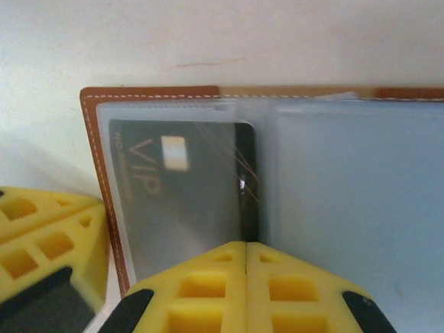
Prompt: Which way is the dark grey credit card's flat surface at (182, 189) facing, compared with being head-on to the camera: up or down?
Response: Down

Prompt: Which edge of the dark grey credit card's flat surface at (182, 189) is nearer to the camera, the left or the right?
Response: The right edge

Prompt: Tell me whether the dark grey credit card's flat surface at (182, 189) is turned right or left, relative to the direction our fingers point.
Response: Left

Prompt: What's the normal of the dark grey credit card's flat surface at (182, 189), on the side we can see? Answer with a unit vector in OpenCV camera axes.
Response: x=-0.47, y=0.32, z=-0.82

